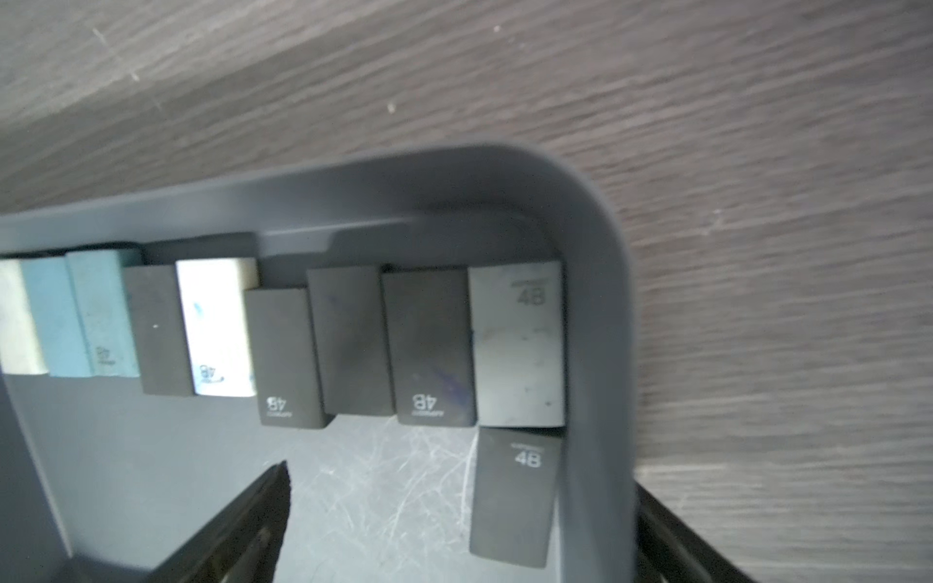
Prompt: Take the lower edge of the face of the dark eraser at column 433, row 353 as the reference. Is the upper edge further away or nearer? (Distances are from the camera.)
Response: Nearer

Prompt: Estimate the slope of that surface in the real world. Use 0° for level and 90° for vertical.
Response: 2 degrees

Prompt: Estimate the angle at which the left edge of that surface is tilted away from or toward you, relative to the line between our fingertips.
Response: 14 degrees away

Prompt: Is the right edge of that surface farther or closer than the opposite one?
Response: Closer

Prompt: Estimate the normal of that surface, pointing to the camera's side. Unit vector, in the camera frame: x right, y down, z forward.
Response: [-0.20, 0.17, -0.96]

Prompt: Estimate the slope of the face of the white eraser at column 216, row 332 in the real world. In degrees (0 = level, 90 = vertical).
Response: 3 degrees

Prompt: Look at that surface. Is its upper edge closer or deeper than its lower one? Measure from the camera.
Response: Closer

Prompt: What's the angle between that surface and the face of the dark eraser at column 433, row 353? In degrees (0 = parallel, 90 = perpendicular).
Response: 4 degrees

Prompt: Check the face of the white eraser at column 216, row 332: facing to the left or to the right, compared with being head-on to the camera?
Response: Left

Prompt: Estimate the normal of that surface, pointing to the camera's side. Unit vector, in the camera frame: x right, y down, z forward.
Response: [-0.13, 0.16, -0.98]

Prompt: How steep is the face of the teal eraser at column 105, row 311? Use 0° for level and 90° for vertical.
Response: 3 degrees

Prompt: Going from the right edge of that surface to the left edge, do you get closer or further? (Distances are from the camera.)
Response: Further

